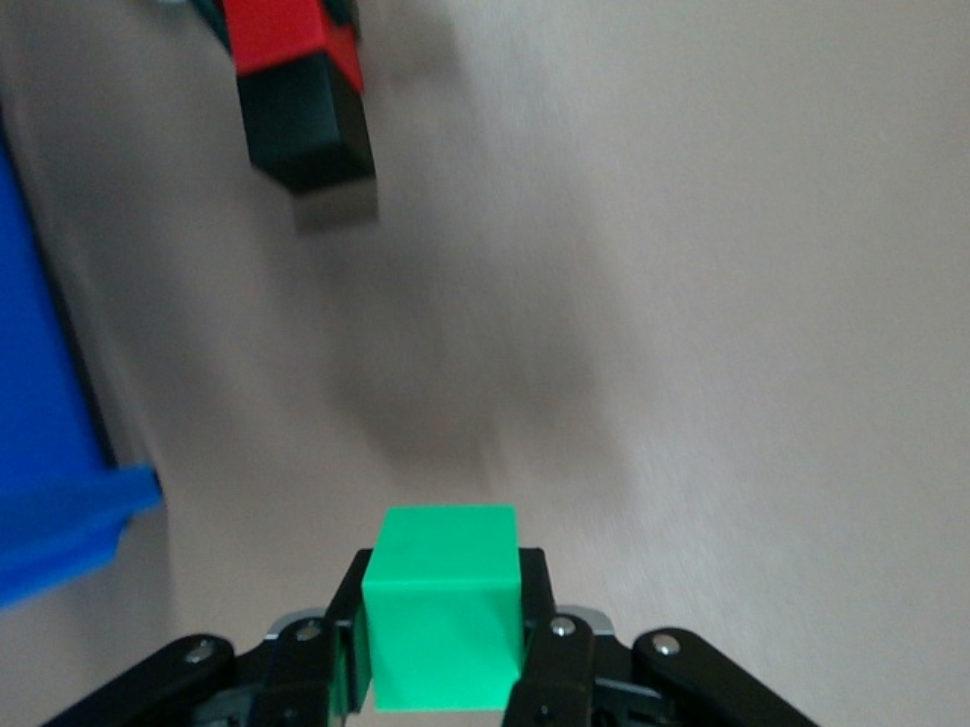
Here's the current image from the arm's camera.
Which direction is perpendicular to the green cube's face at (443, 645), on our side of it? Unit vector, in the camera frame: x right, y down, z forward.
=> (-0.04, 0.18, -0.98)
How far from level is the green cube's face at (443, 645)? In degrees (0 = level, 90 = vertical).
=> 12 degrees
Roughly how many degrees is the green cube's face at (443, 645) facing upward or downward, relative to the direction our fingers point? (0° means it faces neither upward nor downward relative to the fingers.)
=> Down by 4 degrees
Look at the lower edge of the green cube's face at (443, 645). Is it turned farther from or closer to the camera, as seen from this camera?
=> Farther
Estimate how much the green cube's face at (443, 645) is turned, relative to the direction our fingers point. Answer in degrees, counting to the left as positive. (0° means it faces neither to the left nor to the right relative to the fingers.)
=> 3
